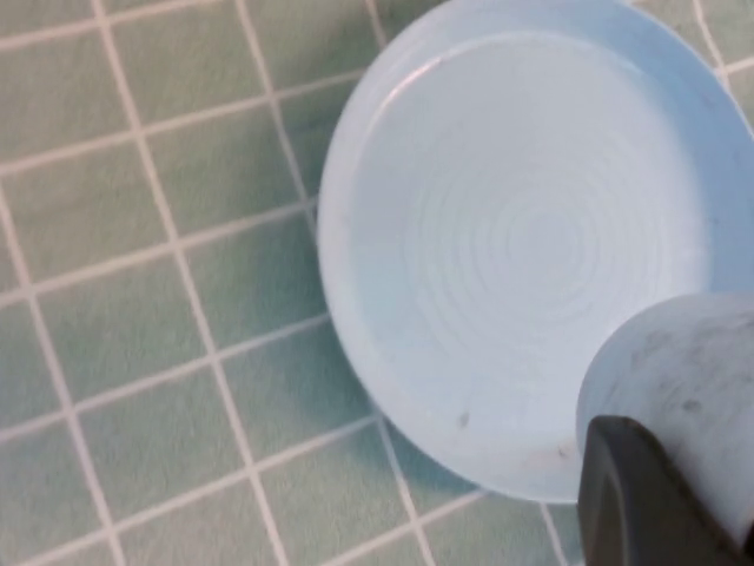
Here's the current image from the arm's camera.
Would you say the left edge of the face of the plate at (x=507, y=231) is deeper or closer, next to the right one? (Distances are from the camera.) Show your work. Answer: Normal (right, down, forward): x=0.26, y=-0.14, z=-0.95
Result: closer
